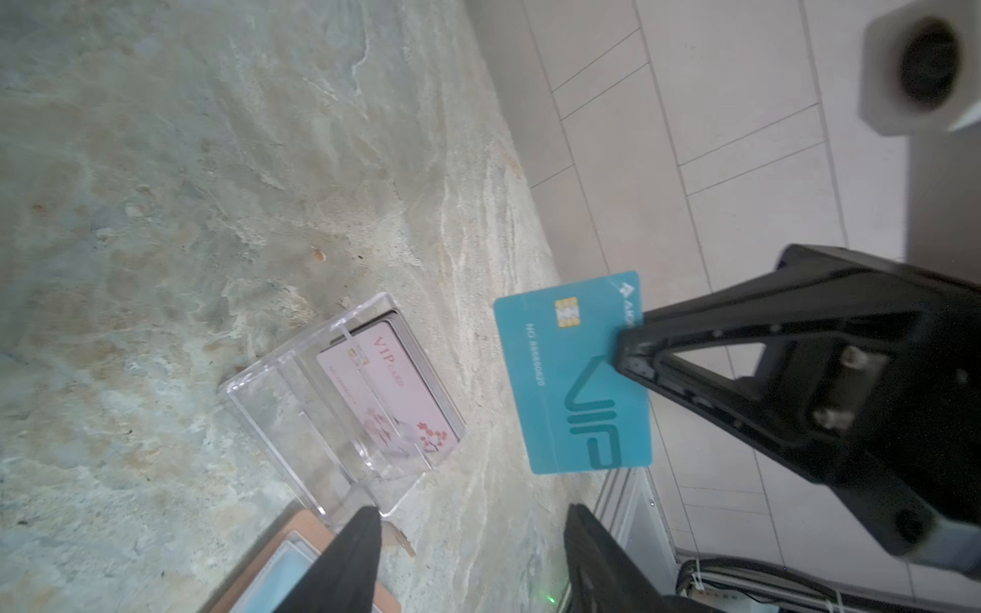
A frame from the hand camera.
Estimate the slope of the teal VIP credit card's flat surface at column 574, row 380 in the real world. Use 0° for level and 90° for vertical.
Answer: 65 deg
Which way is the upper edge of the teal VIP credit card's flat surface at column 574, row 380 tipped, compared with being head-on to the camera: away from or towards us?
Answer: towards
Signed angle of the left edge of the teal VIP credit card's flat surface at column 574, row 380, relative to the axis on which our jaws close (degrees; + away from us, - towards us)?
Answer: 10
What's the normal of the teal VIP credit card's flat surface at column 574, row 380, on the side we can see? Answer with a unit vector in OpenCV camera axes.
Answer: x=-0.14, y=0.29, z=-0.95
